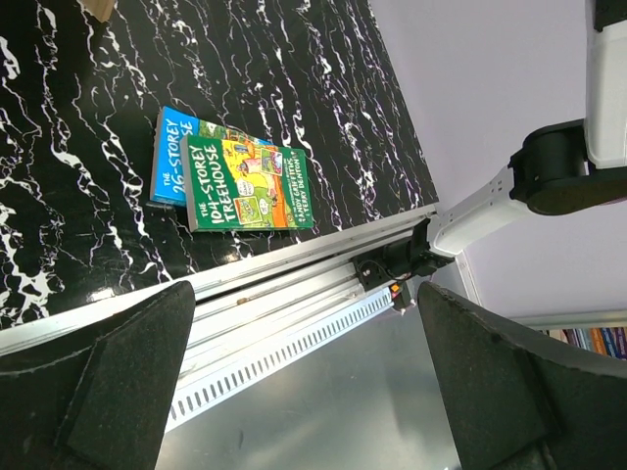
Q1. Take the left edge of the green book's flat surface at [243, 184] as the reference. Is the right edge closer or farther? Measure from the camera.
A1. Farther

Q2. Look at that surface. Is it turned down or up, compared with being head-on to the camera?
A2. Up

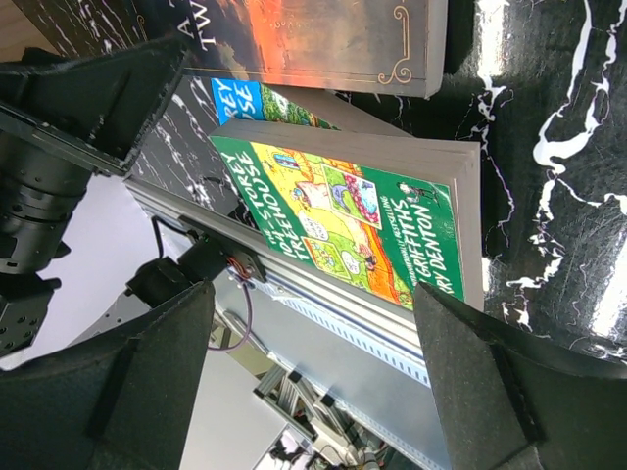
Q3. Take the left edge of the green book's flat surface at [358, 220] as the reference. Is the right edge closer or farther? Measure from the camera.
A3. Closer

